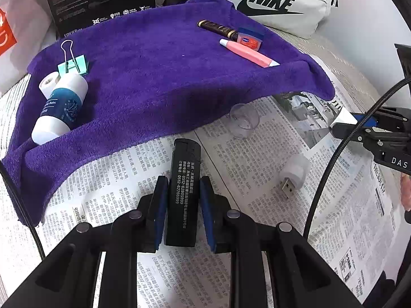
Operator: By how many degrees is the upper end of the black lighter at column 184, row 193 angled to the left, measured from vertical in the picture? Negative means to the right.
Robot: -5
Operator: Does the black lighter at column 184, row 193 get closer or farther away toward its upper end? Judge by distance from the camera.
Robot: Farther away
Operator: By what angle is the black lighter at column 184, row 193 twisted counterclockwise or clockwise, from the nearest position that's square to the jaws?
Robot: CW by 7 degrees
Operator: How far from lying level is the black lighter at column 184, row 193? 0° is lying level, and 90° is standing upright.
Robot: 4 degrees
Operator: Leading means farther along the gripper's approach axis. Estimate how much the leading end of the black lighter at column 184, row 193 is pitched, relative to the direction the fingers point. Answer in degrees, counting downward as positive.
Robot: -49
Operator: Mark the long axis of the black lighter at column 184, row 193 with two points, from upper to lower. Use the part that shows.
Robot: column 188, row 138 and column 178, row 247
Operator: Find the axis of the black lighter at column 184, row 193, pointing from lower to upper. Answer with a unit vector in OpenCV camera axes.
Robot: [0.04, -0.93, 0.36]
